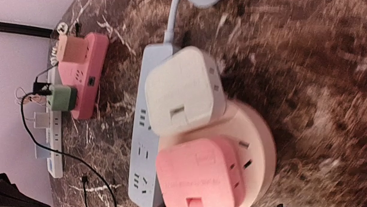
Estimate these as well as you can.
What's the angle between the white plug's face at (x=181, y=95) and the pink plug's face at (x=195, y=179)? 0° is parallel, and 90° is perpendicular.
3°
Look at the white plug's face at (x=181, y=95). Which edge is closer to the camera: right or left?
right
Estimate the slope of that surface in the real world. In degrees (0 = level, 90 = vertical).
1°
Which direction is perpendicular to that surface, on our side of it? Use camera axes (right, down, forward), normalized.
(-0.65, -0.04, -0.76)
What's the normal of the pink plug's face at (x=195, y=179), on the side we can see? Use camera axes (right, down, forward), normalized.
(-0.63, 0.02, -0.77)
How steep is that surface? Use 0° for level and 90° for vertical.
4°
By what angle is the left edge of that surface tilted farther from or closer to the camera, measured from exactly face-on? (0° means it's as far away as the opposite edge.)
38° farther
